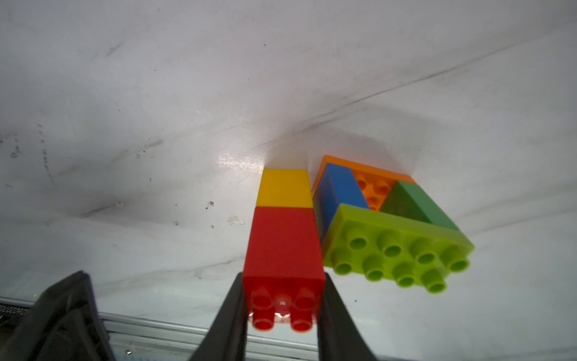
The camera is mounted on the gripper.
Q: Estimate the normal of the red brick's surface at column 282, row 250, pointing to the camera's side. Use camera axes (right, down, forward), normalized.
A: (0.03, -0.85, -0.52)
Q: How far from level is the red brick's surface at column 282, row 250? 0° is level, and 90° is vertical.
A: 89°
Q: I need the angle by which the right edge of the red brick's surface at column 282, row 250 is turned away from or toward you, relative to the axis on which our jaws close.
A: Away by 1°
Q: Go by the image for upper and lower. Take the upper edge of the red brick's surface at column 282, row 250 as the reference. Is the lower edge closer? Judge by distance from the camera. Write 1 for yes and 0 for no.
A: 1
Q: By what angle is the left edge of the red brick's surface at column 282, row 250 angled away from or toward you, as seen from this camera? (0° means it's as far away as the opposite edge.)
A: Toward by 1°
